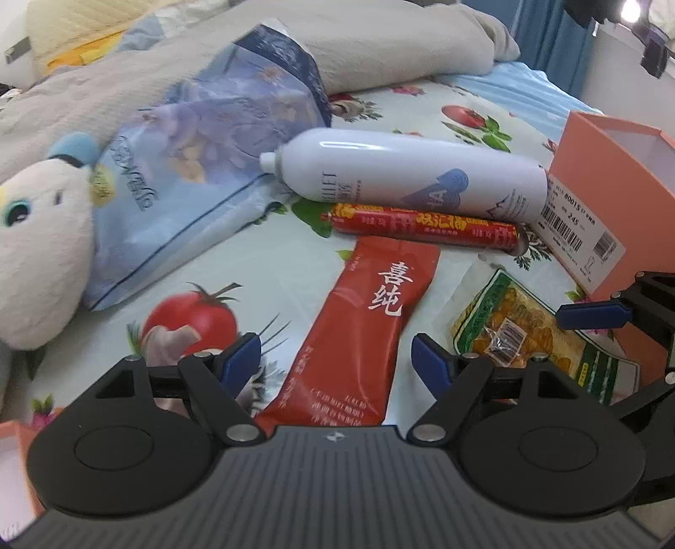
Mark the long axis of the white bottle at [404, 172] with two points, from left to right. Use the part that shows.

[259, 162] and [546, 197]

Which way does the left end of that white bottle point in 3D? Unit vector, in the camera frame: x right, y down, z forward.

x=-1.00, y=-0.09, z=0.03

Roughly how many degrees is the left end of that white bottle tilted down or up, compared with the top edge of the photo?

7 deg up.

